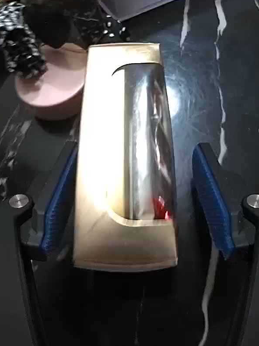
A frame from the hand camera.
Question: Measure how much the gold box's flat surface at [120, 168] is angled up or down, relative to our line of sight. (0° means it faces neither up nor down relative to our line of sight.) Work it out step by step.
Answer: Normal (right, down, forward): x=-0.06, y=-0.24, z=-0.97
Result: 15° up.

